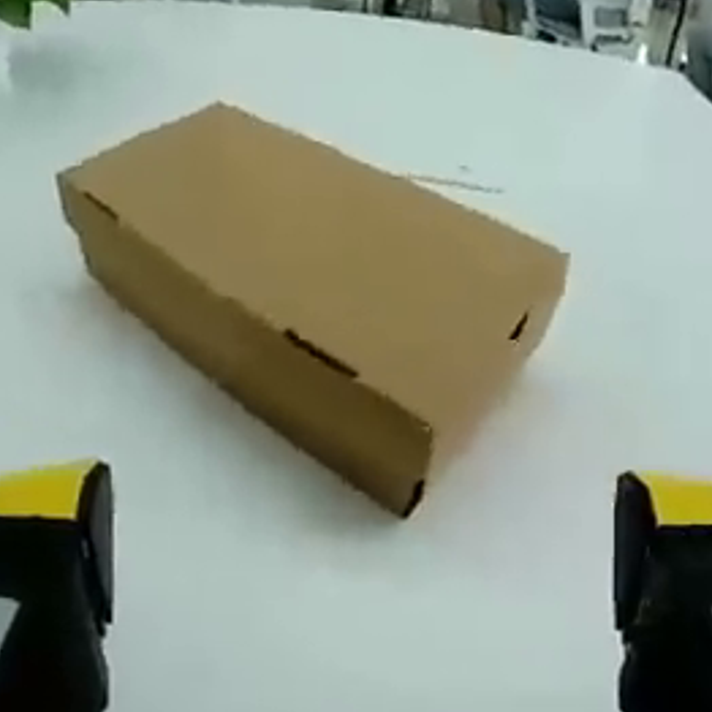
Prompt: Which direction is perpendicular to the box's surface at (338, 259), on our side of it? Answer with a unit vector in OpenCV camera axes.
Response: (0.08, -0.67, -0.74)

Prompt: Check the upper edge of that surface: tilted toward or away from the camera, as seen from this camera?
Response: Away

